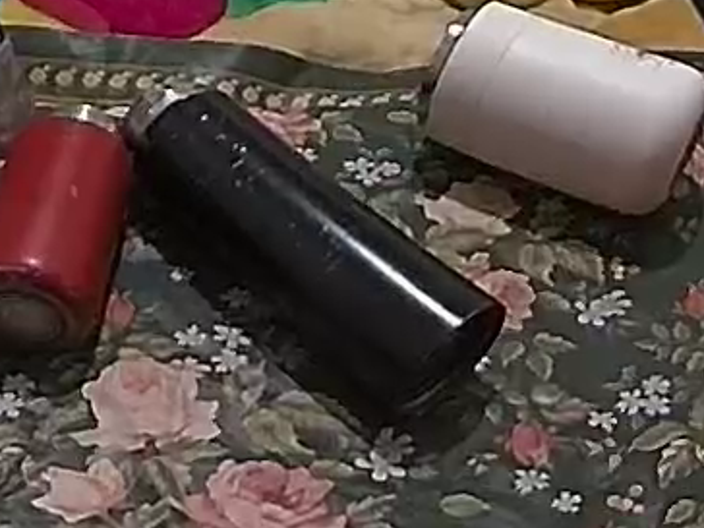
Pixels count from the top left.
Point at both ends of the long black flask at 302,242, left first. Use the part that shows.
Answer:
150,96 and 459,379
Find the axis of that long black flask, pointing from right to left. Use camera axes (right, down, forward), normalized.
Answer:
[-0.66, -0.64, 0.38]
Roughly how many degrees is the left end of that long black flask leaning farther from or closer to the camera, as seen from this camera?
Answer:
26° farther from the camera
